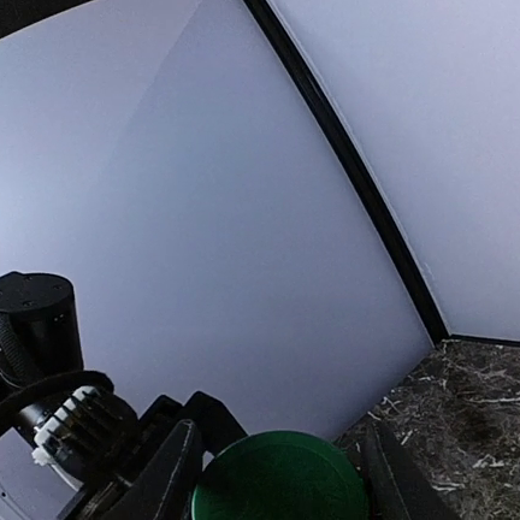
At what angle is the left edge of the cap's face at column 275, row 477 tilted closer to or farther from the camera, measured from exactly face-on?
Farther from the camera by 8°
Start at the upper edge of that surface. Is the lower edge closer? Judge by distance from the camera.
Yes
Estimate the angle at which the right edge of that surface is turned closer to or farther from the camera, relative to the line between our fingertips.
Closer to the camera by 7°
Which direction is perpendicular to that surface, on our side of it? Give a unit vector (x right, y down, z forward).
x=-0.16, y=-0.71, z=-0.69
